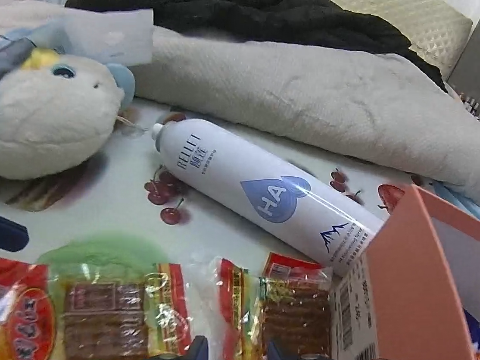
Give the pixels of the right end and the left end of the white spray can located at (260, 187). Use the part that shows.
(363, 254) and (153, 127)

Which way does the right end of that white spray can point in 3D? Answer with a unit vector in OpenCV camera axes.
x=0.83, y=0.50, z=-0.27

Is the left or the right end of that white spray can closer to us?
Right.

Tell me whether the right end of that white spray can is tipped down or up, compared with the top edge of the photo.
Down.

